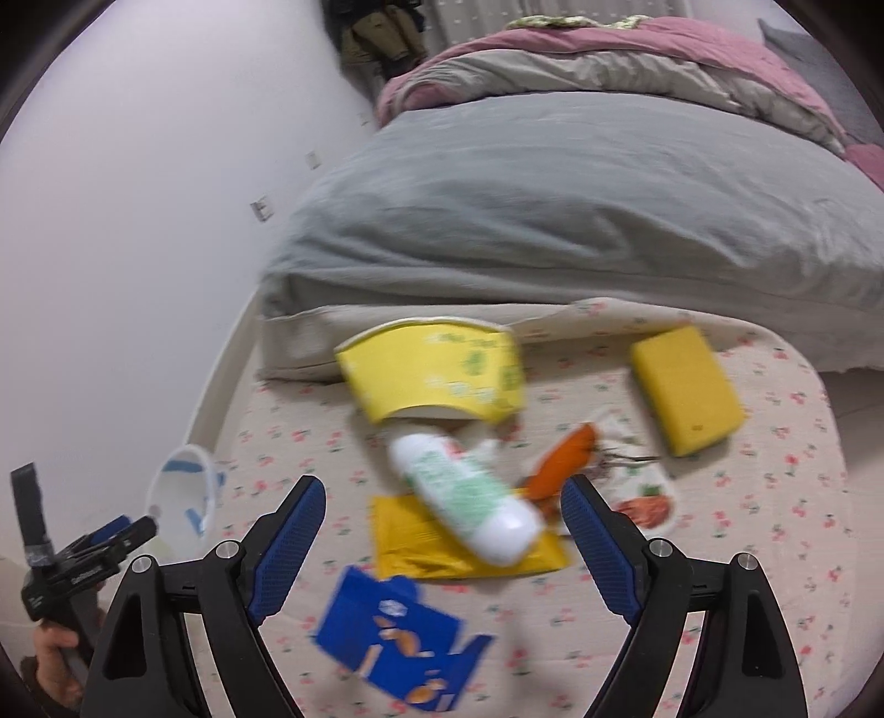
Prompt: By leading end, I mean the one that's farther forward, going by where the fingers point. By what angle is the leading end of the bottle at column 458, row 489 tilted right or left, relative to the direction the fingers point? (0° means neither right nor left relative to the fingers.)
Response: left by 45 deg

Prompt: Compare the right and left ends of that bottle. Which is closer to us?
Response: the right end

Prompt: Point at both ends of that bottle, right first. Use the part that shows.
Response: column 526, row 552 and column 391, row 423

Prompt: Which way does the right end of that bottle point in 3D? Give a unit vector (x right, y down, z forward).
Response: (0.66, 0.48, -0.59)

